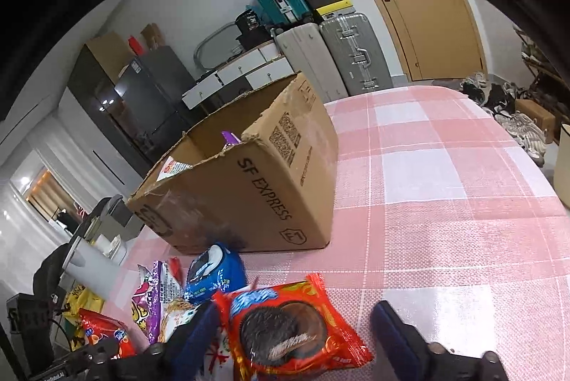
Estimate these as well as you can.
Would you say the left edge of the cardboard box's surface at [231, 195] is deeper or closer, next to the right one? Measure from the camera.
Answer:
Deeper
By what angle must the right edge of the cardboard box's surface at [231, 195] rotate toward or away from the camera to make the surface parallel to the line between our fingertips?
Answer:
Turn it 13° away from the camera
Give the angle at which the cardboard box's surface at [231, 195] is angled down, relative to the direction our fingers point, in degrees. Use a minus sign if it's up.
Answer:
44
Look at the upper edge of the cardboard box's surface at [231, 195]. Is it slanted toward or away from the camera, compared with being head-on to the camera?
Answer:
Toward
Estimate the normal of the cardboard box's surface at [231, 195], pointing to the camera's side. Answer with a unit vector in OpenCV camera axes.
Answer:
(-0.25, 0.68, -0.68)
